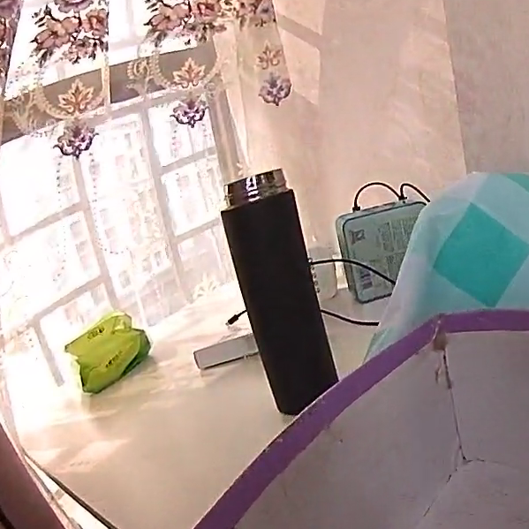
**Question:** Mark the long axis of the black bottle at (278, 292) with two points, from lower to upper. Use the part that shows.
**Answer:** (309, 409) and (255, 174)

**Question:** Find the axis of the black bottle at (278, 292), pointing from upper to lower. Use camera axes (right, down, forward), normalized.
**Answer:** [0.25, 0.96, 0.17]

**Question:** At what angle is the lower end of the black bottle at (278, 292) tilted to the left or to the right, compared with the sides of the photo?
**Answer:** 13 deg right.

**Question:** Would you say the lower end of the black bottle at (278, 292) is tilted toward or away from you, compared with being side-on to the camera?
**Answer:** Away.

